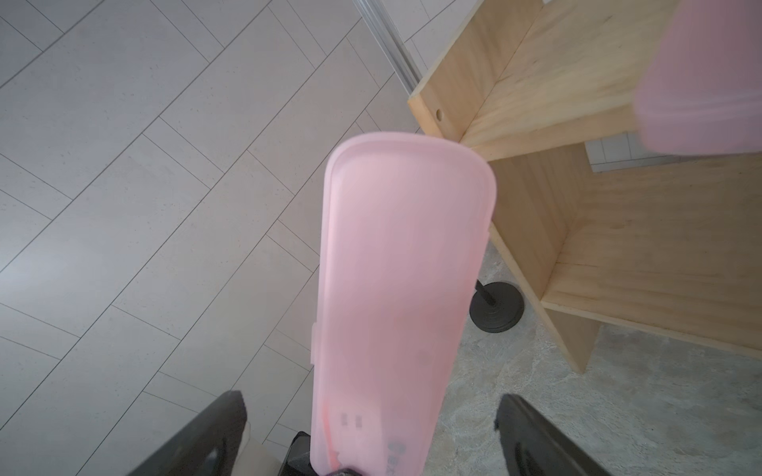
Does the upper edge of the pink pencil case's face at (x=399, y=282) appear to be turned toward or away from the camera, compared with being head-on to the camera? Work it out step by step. Normal (right, down, forward): [-0.12, 0.31, -0.94]
Result: toward the camera
